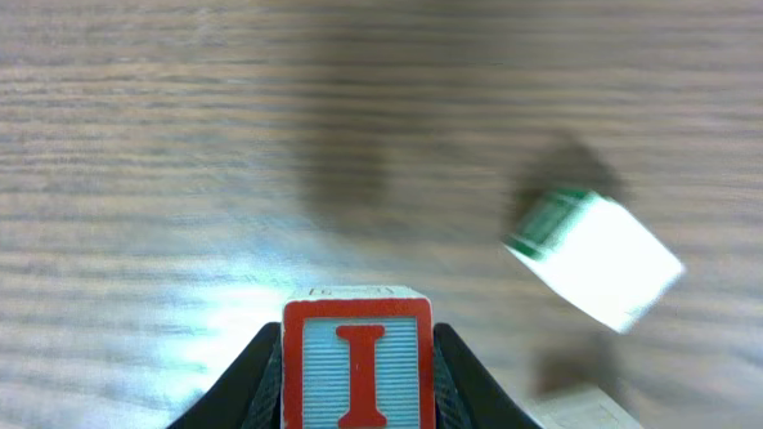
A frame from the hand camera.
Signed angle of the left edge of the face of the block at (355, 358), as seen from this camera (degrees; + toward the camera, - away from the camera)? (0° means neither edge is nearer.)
8
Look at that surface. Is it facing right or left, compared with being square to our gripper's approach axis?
Right
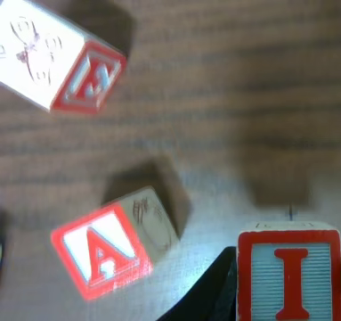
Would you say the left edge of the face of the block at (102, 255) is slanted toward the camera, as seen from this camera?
No
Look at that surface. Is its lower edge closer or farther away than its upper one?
Farther away
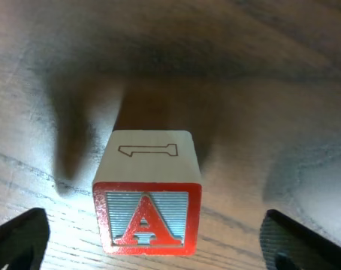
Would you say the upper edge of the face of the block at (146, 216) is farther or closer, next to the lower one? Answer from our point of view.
Closer
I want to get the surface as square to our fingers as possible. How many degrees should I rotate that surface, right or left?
Turn it right by 2 degrees
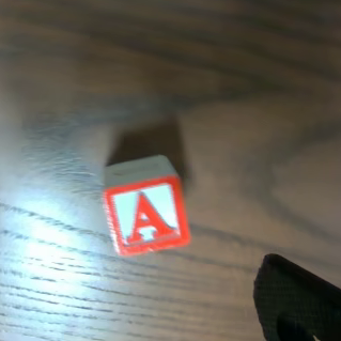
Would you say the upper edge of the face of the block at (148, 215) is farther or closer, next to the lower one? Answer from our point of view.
Closer
